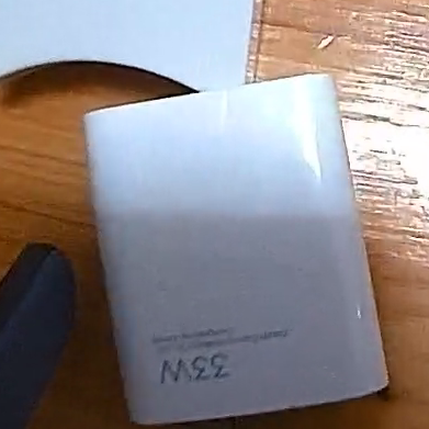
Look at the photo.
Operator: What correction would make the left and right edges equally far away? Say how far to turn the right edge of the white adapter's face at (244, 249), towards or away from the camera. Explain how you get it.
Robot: Normal (right, down, forward): x=-0.12, y=-0.02, z=-0.99
Result: turn it 5° away from the camera
